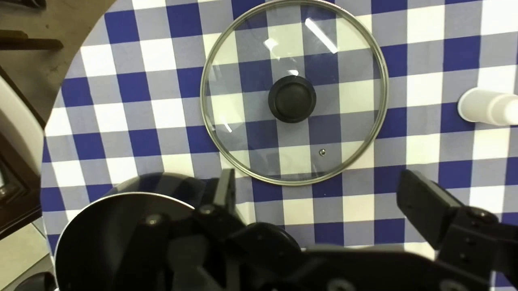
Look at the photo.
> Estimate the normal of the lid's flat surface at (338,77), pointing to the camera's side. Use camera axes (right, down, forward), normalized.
[-0.10, 0.23, -0.97]
